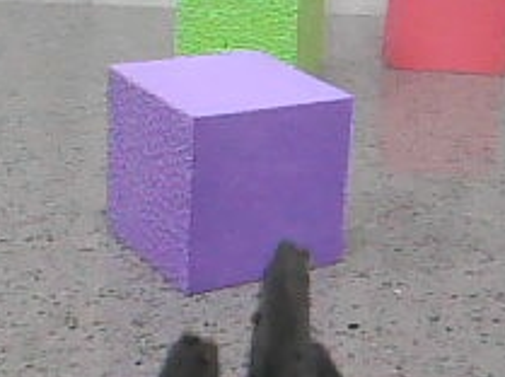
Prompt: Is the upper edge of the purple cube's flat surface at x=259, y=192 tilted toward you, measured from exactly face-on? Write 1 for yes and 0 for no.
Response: 1

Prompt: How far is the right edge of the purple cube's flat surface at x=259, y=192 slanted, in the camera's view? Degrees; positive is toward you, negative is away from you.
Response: -33

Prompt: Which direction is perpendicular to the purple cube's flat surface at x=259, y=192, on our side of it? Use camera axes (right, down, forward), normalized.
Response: [0.51, 0.34, -0.79]

